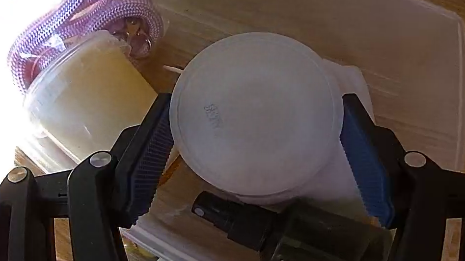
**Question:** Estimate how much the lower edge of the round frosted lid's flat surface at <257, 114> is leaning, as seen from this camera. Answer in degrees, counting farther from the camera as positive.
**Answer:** -18

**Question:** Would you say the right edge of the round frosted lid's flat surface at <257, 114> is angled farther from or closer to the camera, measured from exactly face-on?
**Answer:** Closer.

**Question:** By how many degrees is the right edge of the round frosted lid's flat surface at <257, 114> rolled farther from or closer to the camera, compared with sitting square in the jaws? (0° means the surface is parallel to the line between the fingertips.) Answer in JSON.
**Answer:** {"direction": "closer", "degrees": 21}

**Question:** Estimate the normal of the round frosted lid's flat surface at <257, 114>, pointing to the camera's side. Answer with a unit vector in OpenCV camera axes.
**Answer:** (-0.42, -0.25, -0.87)

